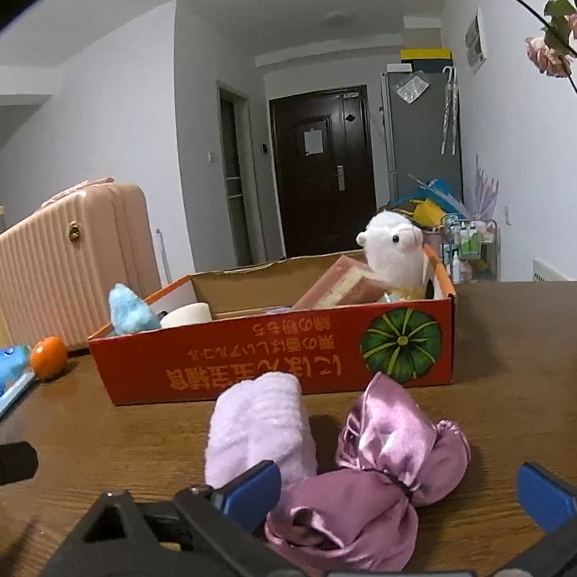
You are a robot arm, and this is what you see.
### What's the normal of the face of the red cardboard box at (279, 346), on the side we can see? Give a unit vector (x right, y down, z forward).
[-0.23, 0.32, -0.92]

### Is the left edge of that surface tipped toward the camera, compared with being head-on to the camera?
No.

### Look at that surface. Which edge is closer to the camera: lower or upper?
The upper edge.

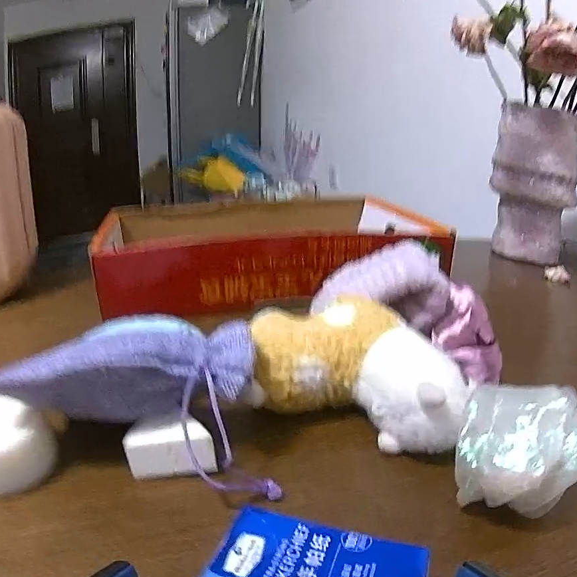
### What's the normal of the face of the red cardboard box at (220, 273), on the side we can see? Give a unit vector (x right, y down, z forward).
[0.22, 0.34, -0.91]

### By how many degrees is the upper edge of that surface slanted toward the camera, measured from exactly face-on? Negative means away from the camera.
18

